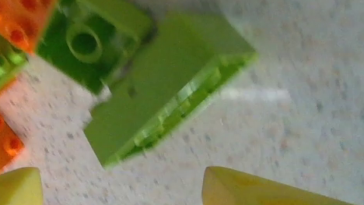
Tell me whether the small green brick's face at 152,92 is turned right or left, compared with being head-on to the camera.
left

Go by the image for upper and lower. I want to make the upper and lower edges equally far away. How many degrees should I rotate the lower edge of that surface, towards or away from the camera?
turn it towards the camera by 7°

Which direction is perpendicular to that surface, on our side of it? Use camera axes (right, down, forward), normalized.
[-0.53, 0.12, -0.84]

